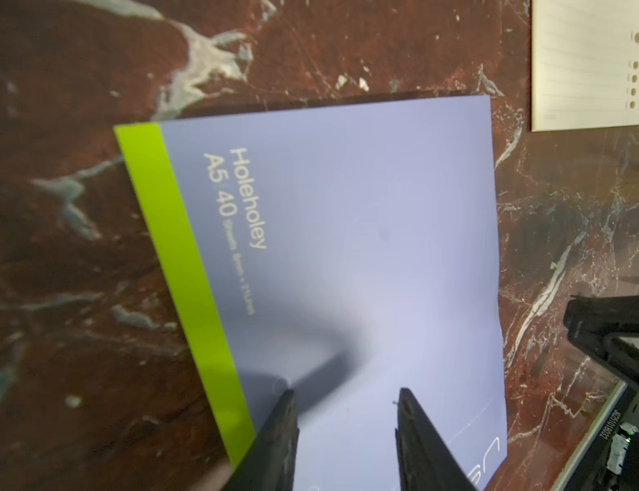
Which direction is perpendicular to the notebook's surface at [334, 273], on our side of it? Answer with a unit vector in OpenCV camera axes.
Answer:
(0.44, 0.12, -0.89)
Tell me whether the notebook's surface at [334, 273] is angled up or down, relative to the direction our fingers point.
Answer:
Up.
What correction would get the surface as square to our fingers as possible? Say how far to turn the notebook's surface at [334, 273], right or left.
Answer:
Turn it left by 33 deg.
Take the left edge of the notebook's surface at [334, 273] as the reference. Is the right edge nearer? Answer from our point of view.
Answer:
No.
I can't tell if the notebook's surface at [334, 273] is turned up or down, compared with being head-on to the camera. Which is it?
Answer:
Down.
